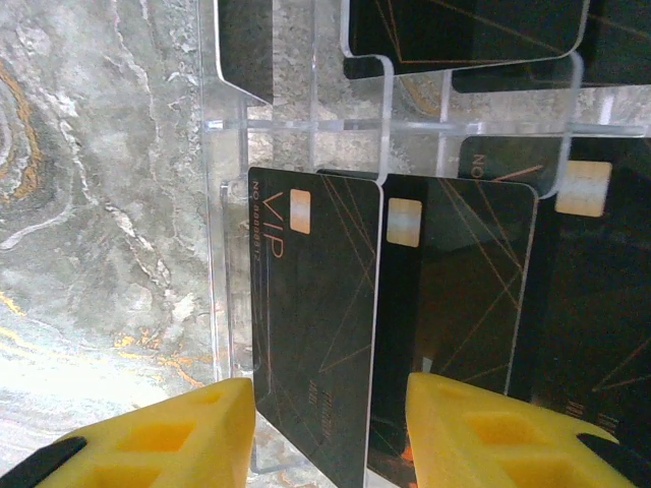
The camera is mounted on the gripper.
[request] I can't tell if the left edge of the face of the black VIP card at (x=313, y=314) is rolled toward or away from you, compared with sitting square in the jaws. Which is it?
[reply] away
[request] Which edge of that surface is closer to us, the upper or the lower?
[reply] upper
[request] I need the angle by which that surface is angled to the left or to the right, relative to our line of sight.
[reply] 54° left
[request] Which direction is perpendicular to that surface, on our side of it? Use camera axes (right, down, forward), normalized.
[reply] x=-0.76, y=0.14, z=-0.63
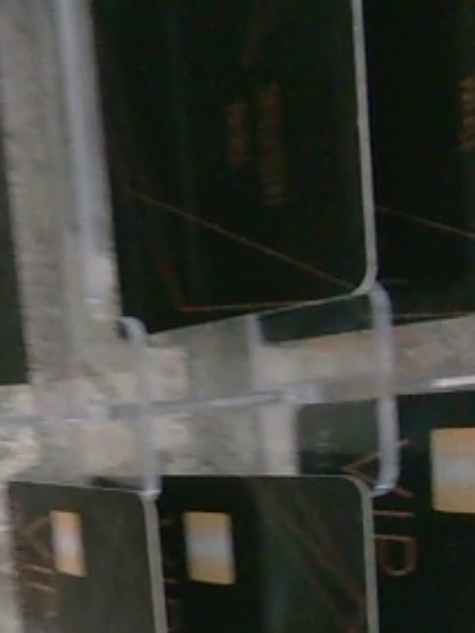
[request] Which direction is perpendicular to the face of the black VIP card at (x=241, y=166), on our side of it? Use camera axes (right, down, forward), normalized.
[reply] x=-0.72, y=0.02, z=-0.70
